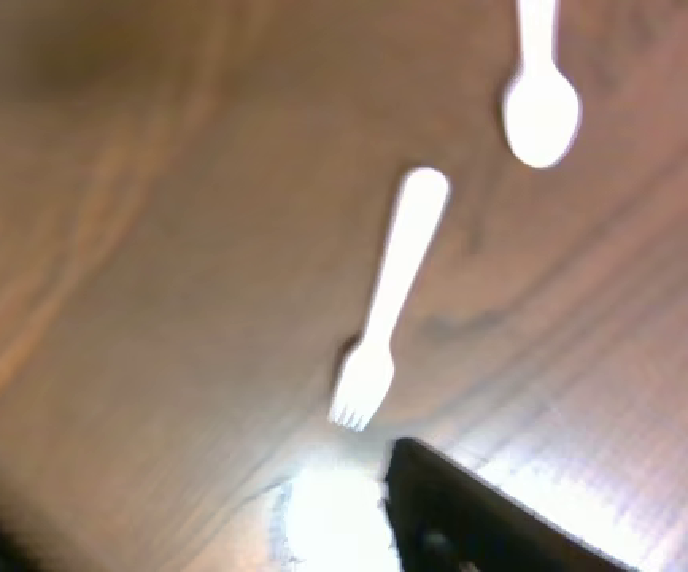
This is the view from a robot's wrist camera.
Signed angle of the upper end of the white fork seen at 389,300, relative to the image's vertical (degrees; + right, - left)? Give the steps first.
Ends: upper 430,168; lower 349,428
Result: 17
